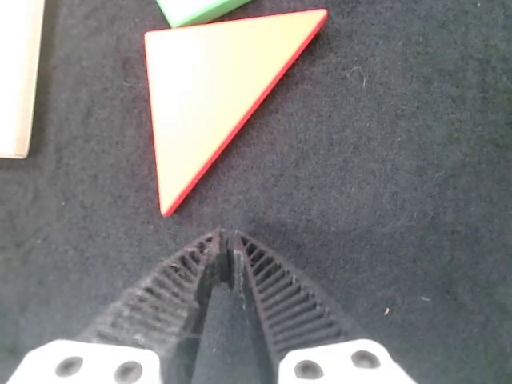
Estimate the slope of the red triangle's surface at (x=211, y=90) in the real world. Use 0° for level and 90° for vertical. 0°
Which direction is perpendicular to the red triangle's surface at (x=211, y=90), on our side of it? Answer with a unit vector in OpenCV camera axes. x=-0.02, y=-0.02, z=-1.00
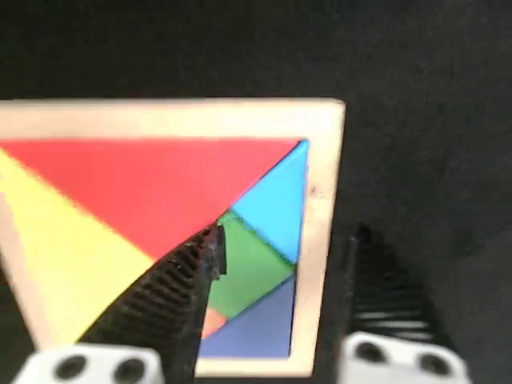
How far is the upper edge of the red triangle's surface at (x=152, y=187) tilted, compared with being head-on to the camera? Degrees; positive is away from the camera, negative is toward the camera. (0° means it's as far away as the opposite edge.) -28
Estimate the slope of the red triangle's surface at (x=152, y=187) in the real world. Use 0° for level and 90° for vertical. 2°
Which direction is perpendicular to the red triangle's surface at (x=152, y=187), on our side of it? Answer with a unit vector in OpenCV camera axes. x=0.03, y=0.46, z=-0.89
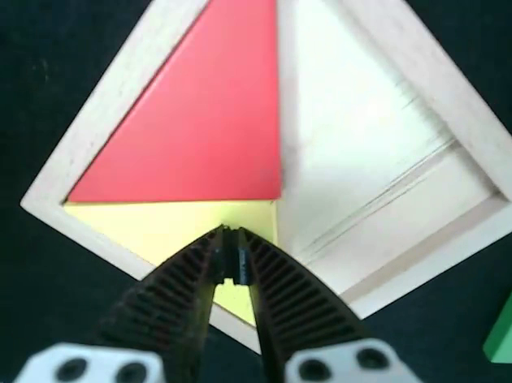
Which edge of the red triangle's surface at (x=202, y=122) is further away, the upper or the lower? the lower edge
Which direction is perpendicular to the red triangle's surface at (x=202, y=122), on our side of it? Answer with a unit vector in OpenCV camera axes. x=-0.05, y=0.53, z=-0.85
